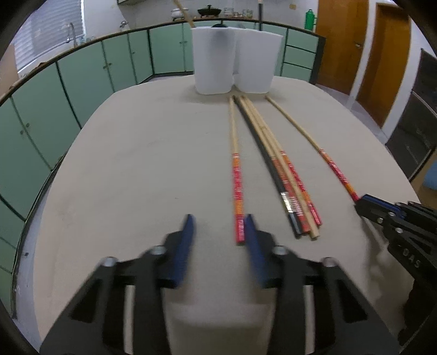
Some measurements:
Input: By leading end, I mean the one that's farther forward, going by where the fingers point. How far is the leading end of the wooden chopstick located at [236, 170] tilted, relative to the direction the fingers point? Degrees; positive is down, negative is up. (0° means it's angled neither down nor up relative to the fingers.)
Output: -36
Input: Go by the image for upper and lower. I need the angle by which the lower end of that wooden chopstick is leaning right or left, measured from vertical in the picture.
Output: 4° right
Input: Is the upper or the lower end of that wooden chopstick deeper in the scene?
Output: upper
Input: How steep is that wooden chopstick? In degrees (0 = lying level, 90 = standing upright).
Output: 0°
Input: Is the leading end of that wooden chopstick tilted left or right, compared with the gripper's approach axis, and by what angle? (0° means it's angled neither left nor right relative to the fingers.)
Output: 1° right
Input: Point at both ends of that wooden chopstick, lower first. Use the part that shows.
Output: [240, 244] and [230, 96]
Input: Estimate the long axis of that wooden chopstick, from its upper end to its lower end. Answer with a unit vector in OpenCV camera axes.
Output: x=-0.02, y=0.78, z=-0.63
